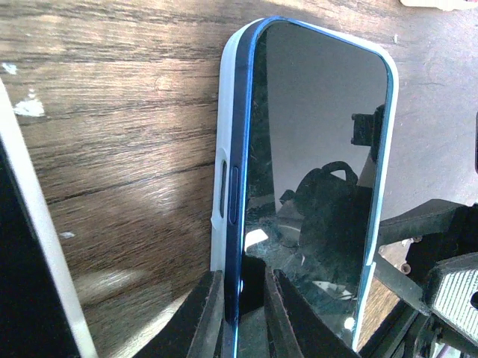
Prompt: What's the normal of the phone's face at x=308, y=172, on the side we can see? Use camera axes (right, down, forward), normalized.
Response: x=0.52, y=0.17, z=-0.83

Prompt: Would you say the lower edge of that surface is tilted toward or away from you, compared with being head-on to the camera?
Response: away from me

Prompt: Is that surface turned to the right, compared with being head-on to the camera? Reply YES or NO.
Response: YES

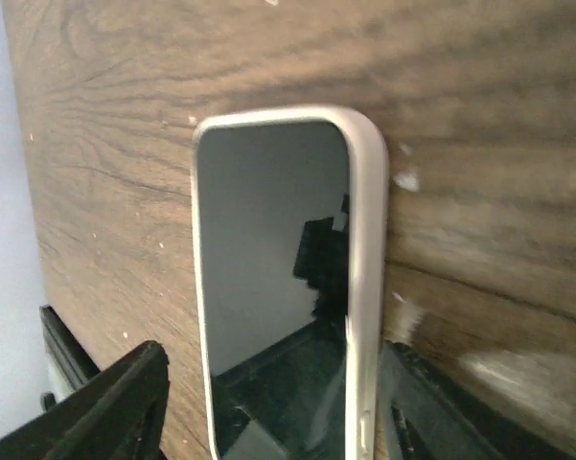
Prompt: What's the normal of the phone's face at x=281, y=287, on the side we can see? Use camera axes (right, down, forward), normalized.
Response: x=-0.70, y=0.18, z=-0.70

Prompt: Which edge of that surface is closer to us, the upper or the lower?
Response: the upper edge

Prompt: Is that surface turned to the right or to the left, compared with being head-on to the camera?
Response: to the left

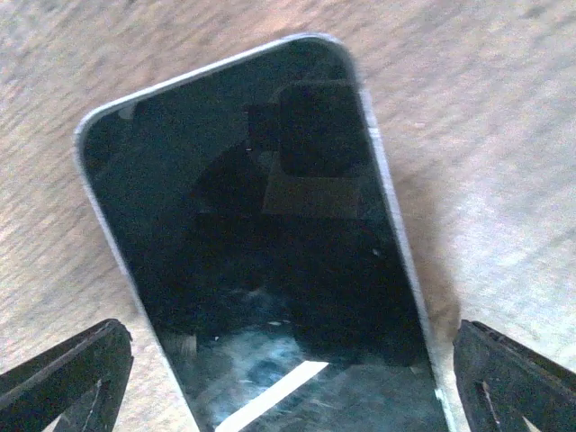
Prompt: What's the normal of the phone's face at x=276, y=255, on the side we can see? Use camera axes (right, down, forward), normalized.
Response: x=-0.05, y=0.24, z=-0.97

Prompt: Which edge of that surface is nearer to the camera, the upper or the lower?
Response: the upper edge

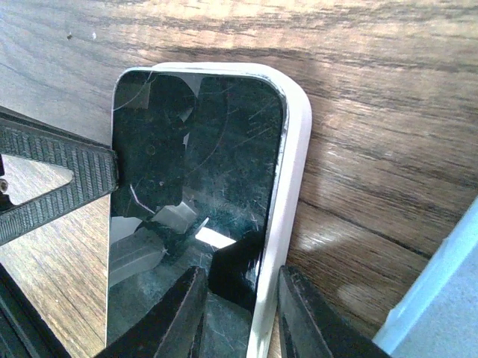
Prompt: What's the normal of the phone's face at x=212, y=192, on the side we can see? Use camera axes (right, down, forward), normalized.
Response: x=-0.54, y=0.14, z=-0.83

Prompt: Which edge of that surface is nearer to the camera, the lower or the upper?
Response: the upper edge

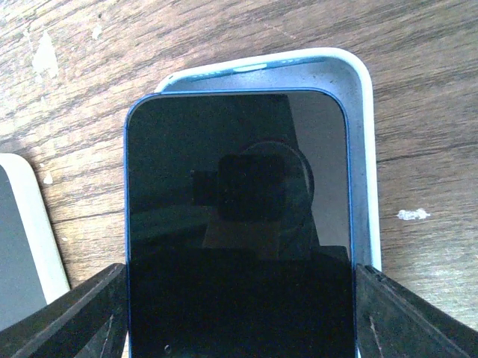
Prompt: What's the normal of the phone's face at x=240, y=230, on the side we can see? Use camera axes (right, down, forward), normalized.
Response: x=-0.07, y=-0.05, z=-1.00

